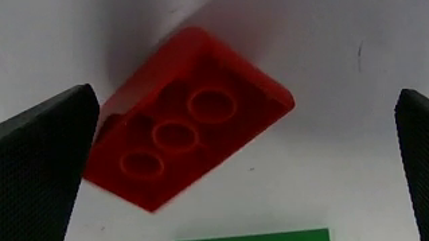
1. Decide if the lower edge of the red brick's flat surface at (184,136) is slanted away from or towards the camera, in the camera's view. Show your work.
Normal (right, down, forward): x=0.01, y=0.72, z=-0.70
Result: Away
